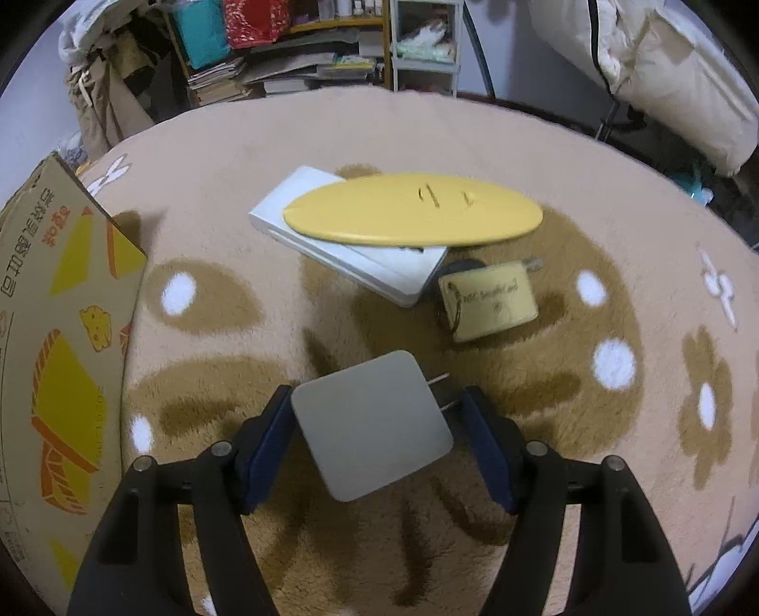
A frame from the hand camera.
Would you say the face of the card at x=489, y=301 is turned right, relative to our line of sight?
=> Yes.
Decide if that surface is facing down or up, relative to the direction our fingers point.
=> Up.
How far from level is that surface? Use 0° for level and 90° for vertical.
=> 19°.
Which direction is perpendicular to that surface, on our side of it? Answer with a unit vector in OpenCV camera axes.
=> x=0.18, y=-0.16, z=-0.97
